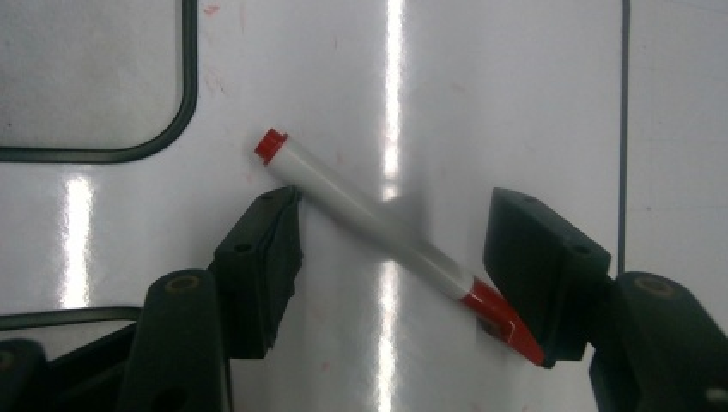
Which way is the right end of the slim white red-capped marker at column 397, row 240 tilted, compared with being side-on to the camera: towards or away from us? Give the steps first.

Ends: right column 549, row 352; left column 262, row 139
Axis, left to right (right, down, forward): x=0.78, y=0.58, z=0.23
Result: Away.

